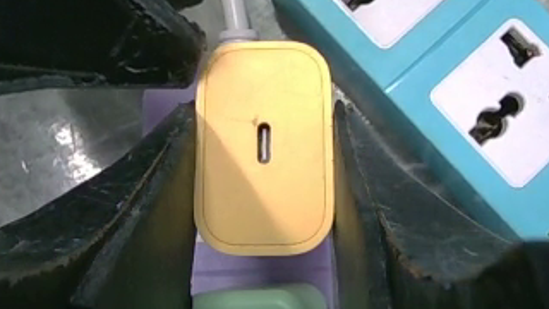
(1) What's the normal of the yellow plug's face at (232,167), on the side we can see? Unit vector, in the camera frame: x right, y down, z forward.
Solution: x=-0.06, y=-0.14, z=-0.99
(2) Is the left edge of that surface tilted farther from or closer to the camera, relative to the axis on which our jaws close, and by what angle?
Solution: 2 degrees farther.
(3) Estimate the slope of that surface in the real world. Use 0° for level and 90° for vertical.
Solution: 4 degrees.
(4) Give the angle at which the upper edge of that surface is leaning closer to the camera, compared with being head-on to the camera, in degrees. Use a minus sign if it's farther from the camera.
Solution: -7
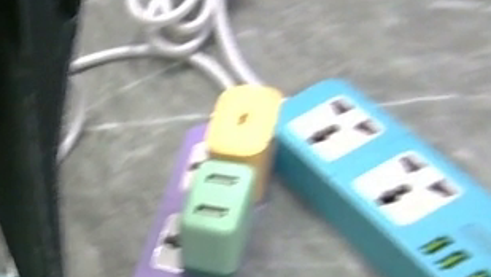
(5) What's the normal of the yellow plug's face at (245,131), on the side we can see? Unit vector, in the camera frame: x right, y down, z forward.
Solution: x=0.00, y=-0.67, z=-0.74
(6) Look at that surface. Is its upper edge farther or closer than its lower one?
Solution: Farther.
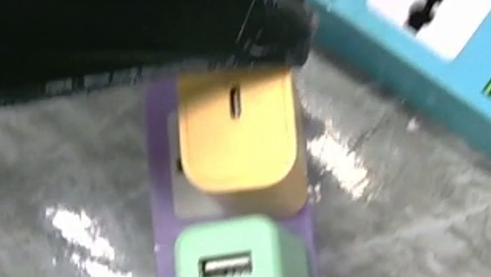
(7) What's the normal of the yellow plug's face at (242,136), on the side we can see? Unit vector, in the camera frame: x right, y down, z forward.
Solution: x=-0.24, y=-0.17, z=-0.95
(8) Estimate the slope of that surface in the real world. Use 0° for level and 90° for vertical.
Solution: 7 degrees.
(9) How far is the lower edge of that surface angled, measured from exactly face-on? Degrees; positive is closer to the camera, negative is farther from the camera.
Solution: 11
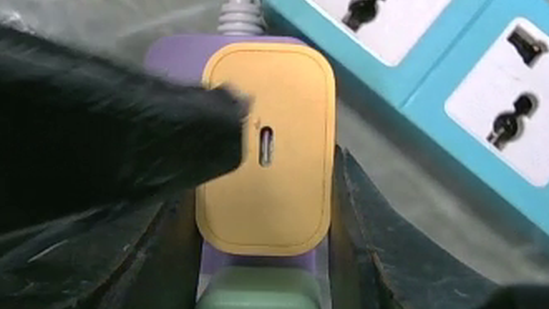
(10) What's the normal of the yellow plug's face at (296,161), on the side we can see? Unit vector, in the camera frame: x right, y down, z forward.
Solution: x=-0.03, y=0.00, z=-1.00
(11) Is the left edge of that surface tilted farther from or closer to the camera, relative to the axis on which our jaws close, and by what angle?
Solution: 0 degrees.
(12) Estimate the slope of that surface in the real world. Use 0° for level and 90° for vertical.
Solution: 2 degrees.
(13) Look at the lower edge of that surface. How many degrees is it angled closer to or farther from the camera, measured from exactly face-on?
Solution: 0 degrees.
